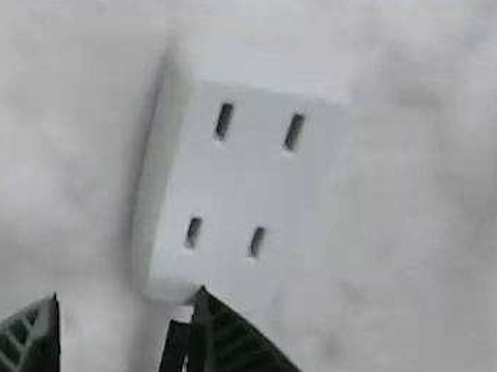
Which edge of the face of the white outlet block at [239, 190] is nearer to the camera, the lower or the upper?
Upper
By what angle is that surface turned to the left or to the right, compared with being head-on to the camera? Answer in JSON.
{"direction": "right", "degrees": 16}
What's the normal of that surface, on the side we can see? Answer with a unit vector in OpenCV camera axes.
x=0.26, y=0.44, z=-0.86
